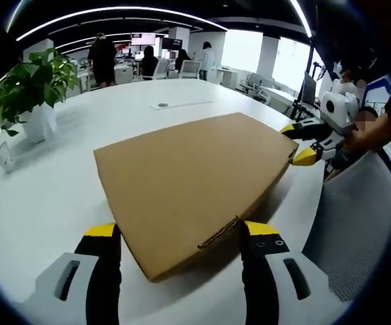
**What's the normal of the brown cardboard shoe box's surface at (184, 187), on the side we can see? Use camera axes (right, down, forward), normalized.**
x=0.12, y=-0.74, z=-0.66

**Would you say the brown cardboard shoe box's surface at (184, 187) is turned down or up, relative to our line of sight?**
Up.

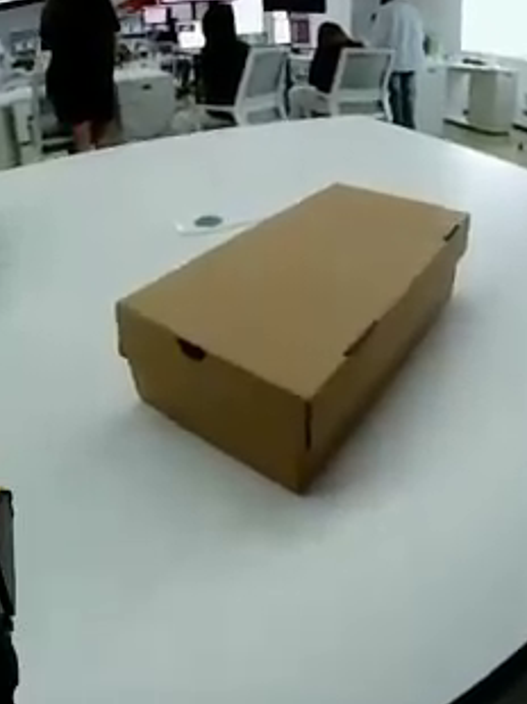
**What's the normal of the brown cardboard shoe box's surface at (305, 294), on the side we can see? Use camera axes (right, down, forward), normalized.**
x=-0.04, y=-0.78, z=-0.63

